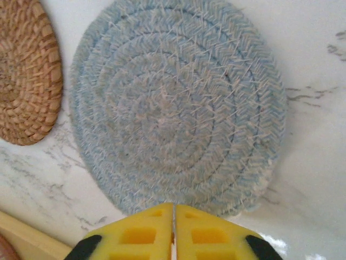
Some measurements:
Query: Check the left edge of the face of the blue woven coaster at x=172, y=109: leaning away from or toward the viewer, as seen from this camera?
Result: away from the viewer
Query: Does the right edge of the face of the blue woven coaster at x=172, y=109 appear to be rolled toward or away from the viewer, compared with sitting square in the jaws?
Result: toward the viewer
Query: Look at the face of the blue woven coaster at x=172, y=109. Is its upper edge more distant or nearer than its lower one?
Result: nearer
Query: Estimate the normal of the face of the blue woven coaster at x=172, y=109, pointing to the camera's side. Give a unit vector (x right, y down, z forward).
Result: [-0.42, 0.23, -0.88]
